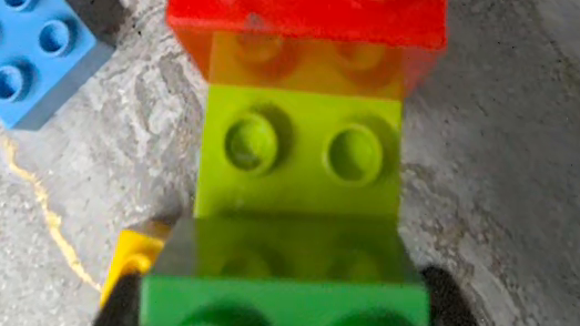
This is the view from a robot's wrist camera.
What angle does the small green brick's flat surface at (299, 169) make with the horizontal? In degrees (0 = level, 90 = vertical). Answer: 9°
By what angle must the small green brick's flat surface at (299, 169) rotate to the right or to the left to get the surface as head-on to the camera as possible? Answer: turn it 3° to the right
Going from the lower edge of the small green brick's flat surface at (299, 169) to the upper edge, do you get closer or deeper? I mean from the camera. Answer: closer
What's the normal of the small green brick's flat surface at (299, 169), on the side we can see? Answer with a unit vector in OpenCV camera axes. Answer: (-0.06, 0.16, -0.98)
